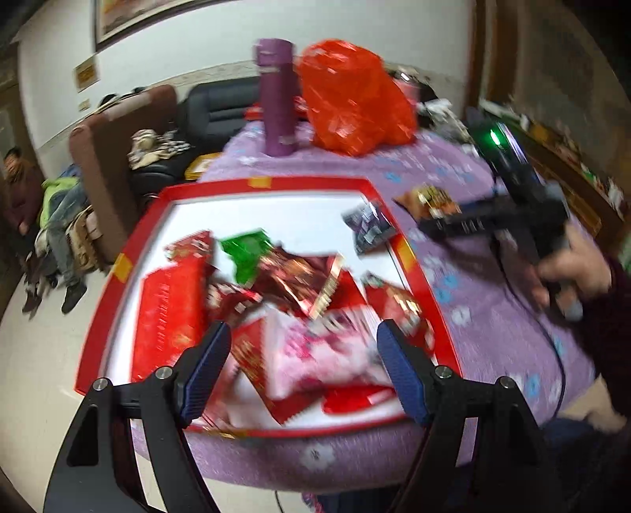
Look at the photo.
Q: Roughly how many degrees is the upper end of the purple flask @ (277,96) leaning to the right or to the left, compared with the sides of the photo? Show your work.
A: Ends: upper (274,37); lower (281,156)
Result: 3° to the left
